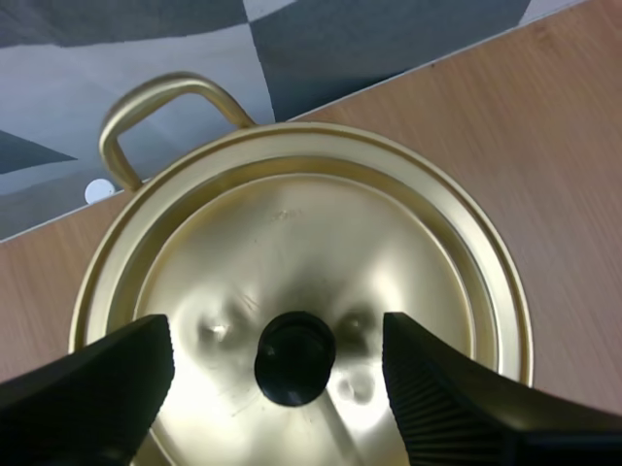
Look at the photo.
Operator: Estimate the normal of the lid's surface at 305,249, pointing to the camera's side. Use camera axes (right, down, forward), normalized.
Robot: [-0.02, -0.11, -0.99]
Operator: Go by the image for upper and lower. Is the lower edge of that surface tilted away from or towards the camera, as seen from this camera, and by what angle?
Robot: 3° towards the camera
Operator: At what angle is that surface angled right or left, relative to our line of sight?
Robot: 2° left
